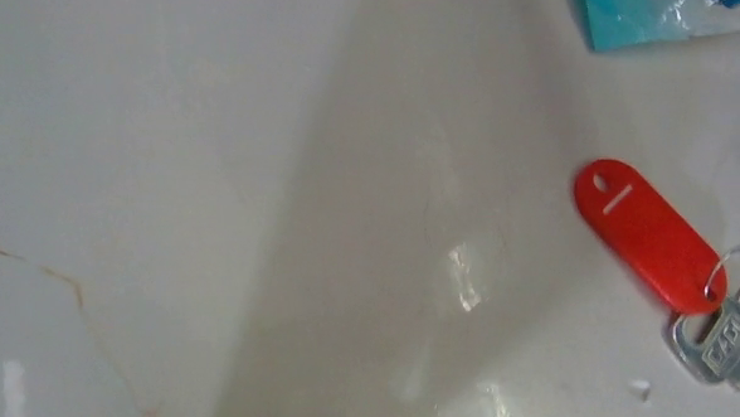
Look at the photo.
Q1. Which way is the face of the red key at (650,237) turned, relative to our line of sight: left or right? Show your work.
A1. Normal (right, down, forward): [0.20, -0.39, -0.90]
Result: right

